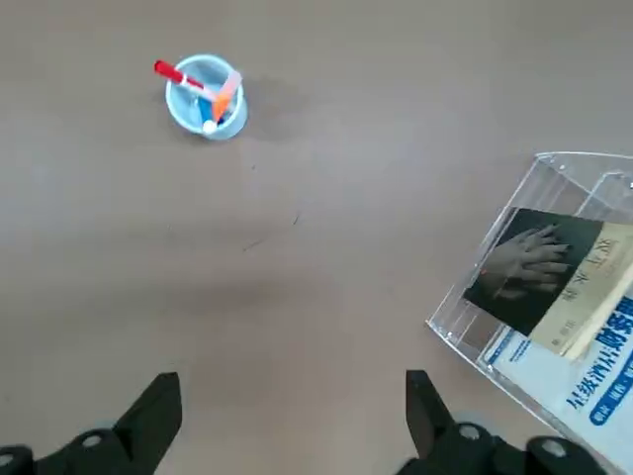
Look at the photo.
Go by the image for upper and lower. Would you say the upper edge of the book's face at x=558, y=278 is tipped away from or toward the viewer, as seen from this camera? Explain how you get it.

Normal (right, down, forward): (-0.84, -0.49, -0.24)
Result: away from the viewer

